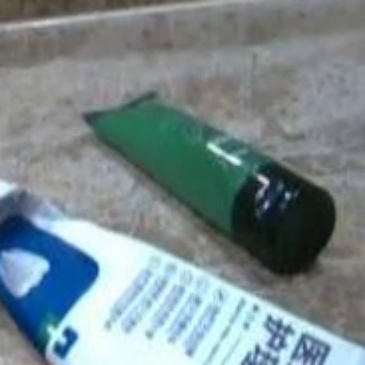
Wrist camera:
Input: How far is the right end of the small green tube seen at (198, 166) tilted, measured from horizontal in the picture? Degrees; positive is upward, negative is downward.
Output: -33
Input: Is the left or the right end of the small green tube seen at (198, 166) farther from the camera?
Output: Left.
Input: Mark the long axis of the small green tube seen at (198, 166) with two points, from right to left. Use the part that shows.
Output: (324, 248) and (93, 98)
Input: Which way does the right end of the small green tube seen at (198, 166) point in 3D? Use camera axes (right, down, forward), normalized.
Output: x=0.61, y=0.39, z=-0.69
